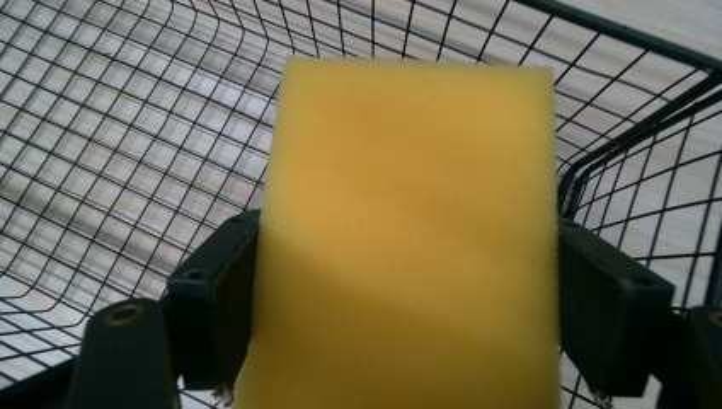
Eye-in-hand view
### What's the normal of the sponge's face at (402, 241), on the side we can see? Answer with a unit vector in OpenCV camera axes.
[-0.05, -0.17, -0.98]

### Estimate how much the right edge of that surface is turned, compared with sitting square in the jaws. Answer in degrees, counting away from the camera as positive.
-3

